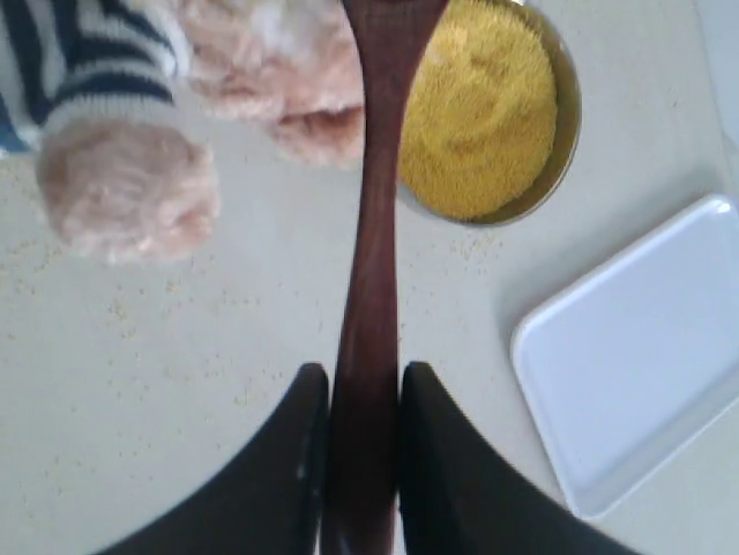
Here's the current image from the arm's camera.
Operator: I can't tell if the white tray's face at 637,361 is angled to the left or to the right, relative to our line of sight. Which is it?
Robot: To the right
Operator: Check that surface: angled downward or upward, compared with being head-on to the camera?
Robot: Downward
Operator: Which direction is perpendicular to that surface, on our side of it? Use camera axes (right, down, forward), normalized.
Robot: [0.41, 0.13, -0.90]
